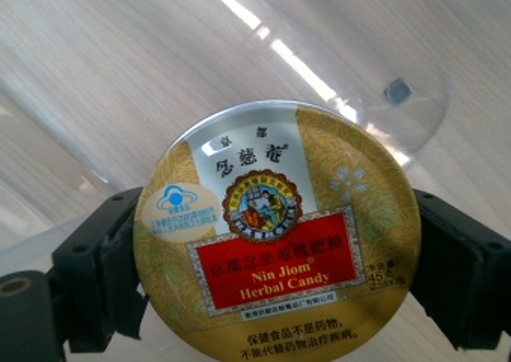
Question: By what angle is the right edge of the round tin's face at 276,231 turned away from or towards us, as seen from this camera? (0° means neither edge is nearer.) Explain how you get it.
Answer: Normal (right, down, forward): [0.03, 0.23, -0.97]
Result: Away by 5°.

